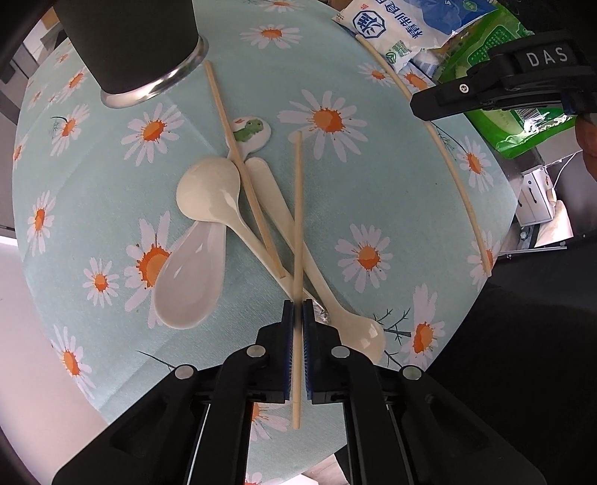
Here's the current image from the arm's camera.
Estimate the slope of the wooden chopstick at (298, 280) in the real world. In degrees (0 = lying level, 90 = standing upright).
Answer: 1 degree
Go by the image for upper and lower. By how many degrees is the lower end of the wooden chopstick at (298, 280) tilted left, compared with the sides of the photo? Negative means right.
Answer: 1
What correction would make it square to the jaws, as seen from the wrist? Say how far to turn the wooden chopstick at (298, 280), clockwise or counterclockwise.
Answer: 0 degrees
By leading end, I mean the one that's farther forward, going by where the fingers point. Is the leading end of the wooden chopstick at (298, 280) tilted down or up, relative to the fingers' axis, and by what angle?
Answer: Up by 67 degrees
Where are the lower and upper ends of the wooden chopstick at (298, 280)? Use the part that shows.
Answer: (296, 428) and (299, 131)
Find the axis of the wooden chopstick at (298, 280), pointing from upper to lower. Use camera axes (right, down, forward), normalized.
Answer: x=-0.01, y=0.99, z=-0.16
